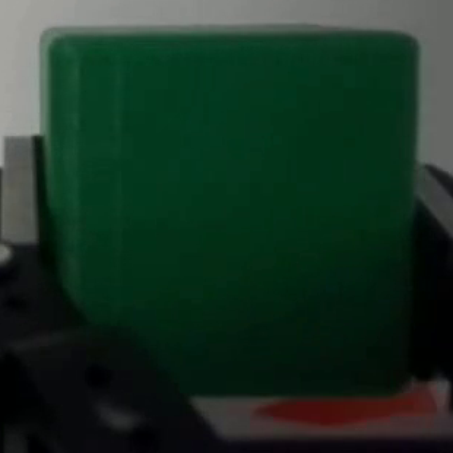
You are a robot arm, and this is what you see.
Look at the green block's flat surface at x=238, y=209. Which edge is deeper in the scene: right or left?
right
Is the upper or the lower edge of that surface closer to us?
upper
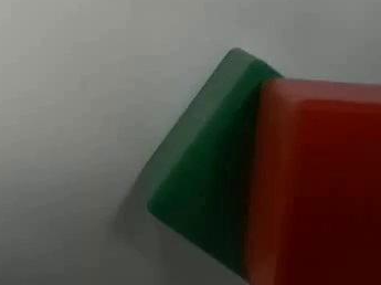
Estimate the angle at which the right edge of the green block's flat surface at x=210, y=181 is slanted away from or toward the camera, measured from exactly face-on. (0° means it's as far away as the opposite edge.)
away by 5 deg
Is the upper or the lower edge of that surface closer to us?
upper
